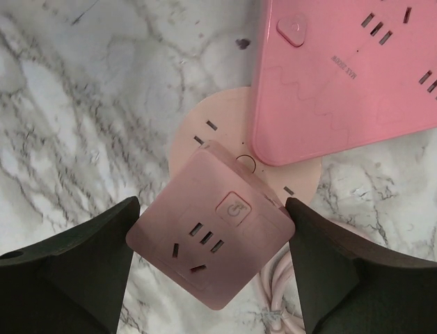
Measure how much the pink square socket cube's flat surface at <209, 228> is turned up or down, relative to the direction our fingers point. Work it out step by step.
Normal (right, down, forward): [-0.04, 0.16, -0.99]
Fingers: [0.01, -0.76, 0.65]
Result: up by 40 deg
